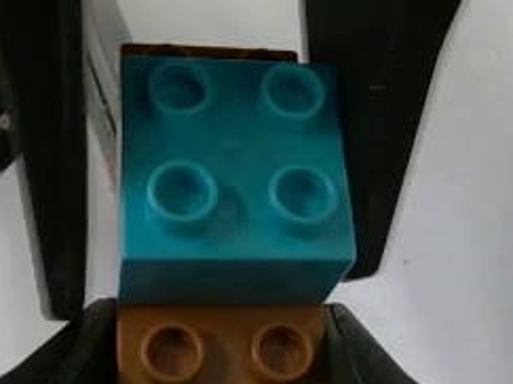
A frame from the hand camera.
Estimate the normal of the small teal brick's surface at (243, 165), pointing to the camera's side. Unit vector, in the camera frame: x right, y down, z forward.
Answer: [0.15, -0.41, -0.90]
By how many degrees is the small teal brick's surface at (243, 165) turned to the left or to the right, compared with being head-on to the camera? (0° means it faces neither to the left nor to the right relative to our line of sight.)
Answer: Right by 9°.
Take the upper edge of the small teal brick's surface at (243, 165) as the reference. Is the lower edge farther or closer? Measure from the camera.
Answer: Closer.
